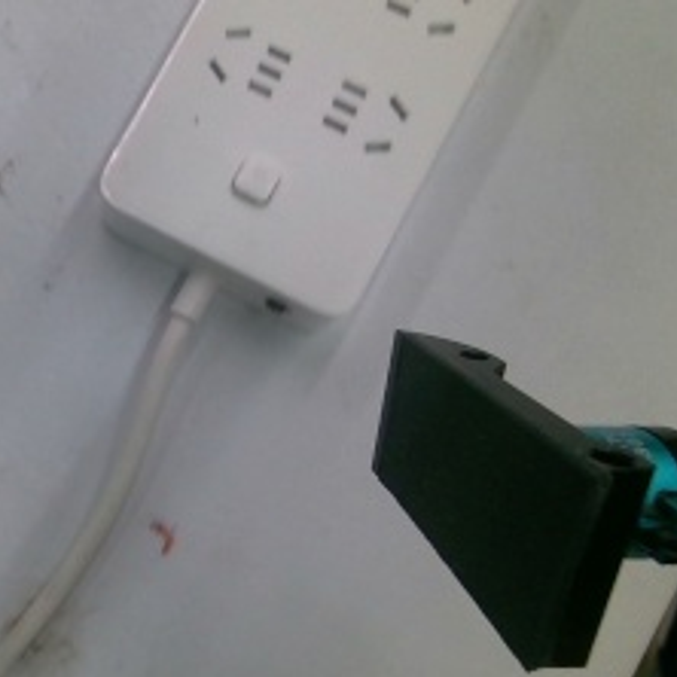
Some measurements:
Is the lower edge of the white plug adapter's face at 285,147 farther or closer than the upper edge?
Closer.
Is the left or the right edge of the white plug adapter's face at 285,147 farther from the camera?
The right edge.
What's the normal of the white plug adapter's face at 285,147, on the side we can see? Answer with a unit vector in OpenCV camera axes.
(0.28, -0.14, -0.95)
